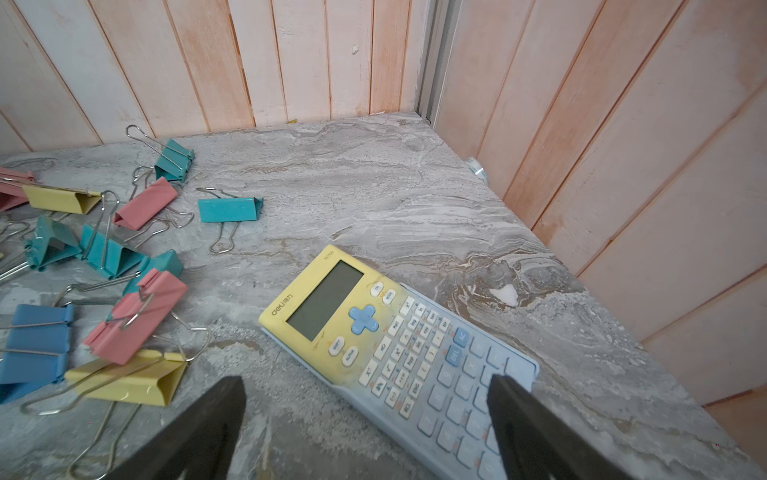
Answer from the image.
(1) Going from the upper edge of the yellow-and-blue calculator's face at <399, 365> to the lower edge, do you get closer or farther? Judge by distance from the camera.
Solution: closer
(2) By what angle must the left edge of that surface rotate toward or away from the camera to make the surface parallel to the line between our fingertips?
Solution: turn it away from the camera by 1°
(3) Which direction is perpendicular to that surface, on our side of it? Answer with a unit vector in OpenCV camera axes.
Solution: (0.07, -0.69, -0.72)
